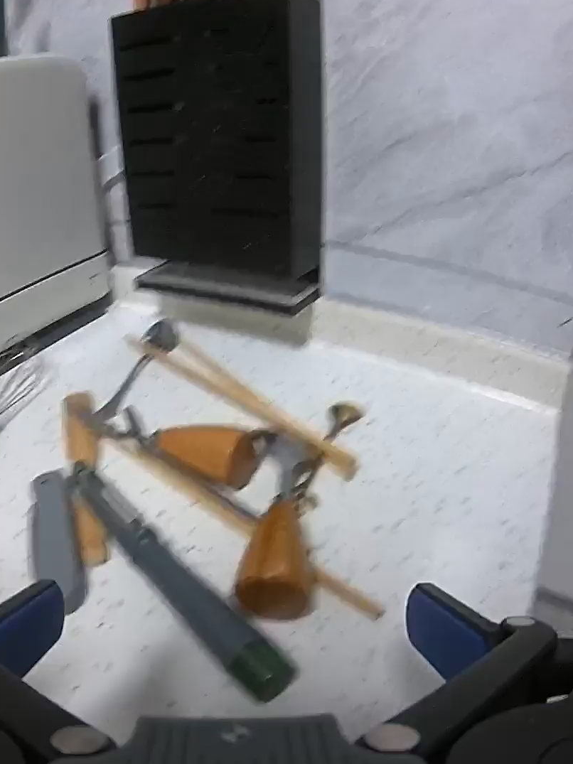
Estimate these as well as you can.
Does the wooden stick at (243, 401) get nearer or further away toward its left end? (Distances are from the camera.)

further away

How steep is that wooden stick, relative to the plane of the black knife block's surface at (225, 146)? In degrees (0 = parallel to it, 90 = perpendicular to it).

18°

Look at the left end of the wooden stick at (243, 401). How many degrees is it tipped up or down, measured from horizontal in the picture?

up by 28°

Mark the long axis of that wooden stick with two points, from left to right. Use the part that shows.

(126, 340) and (360, 465)

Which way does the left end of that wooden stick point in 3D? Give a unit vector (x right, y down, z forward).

(-0.75, -0.36, 0.56)

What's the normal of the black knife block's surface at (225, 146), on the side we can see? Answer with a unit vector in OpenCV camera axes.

(-0.40, 0.49, -0.77)

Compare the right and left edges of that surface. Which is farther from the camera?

left

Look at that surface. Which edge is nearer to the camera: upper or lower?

upper

